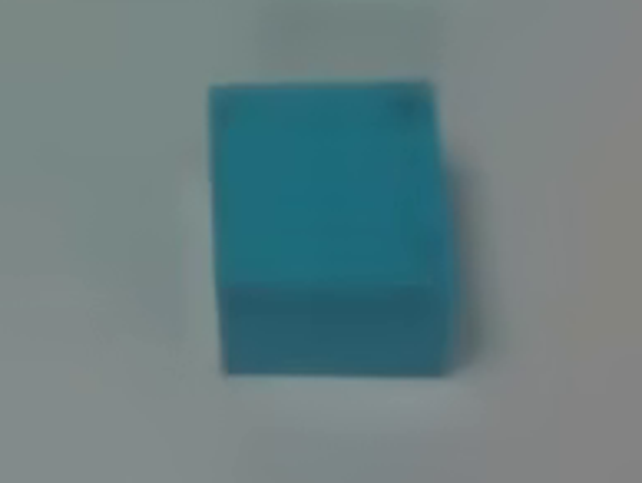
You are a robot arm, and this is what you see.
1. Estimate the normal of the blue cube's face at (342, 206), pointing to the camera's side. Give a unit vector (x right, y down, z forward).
[0.02, -0.41, -0.91]
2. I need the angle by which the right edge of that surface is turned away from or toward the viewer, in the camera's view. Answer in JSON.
{"direction": "away", "degrees": 2}
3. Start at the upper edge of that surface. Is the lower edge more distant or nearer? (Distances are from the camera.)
Nearer.
